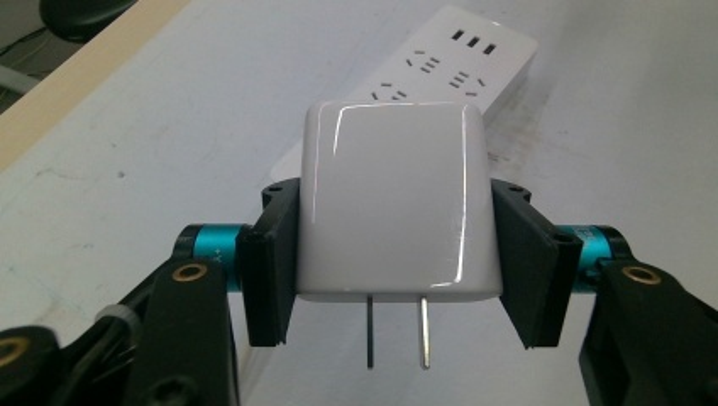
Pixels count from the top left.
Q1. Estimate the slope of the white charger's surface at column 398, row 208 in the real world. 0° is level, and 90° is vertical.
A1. 10°

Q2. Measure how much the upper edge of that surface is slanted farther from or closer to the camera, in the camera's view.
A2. farther by 17°

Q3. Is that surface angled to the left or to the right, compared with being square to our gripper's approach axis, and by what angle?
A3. left by 5°

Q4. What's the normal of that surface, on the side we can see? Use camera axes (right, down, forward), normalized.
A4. (-0.07, -0.31, -0.95)

